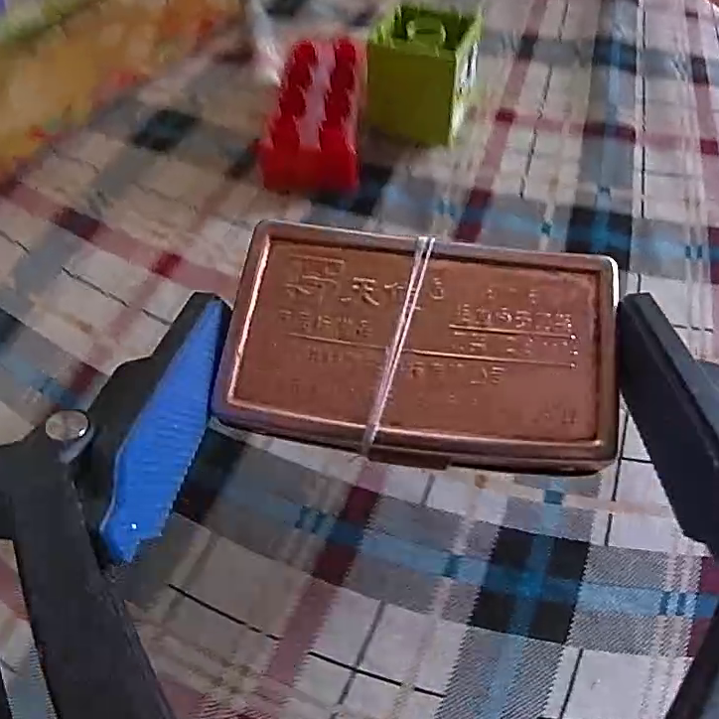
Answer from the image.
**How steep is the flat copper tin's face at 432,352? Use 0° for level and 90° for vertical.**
14 degrees

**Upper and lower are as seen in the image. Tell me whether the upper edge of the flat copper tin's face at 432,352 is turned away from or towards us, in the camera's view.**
away from us

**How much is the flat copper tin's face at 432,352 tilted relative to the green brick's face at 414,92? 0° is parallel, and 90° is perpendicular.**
75 degrees

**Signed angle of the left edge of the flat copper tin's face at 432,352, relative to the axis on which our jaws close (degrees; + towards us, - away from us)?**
-1

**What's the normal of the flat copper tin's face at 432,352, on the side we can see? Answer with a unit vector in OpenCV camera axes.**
x=-0.10, y=-0.29, z=-0.95

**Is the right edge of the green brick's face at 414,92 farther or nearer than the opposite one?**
nearer

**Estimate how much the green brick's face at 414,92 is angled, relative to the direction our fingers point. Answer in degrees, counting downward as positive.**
22

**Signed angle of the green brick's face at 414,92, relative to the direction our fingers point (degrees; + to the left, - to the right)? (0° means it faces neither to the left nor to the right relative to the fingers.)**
20

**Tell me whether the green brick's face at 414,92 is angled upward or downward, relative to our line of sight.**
downward

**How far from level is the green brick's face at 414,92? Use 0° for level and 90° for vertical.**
88 degrees

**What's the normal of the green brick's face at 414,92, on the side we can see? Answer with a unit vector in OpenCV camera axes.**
x=-0.37, y=0.80, z=-0.48

